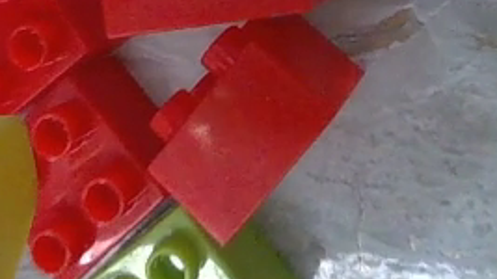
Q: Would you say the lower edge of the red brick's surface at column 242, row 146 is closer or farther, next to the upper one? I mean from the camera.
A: farther
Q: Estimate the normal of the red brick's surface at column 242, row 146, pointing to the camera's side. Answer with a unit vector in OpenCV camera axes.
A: [-0.26, 0.33, -0.91]
